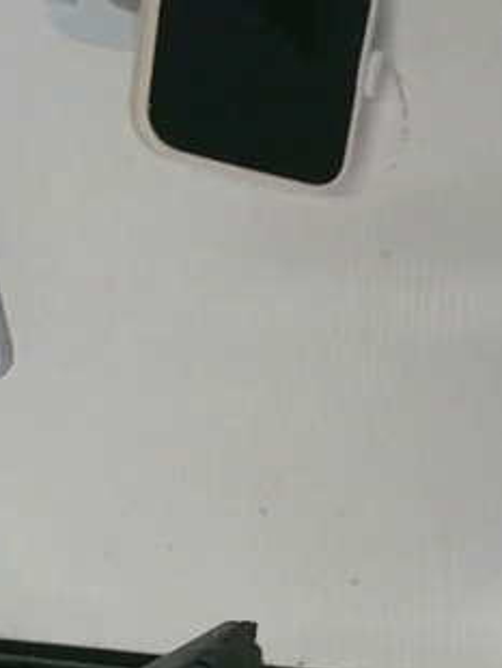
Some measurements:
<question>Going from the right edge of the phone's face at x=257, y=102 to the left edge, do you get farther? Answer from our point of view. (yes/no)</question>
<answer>no</answer>
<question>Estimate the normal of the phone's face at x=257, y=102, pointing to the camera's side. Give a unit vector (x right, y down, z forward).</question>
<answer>(0.42, 0.14, -0.90)</answer>
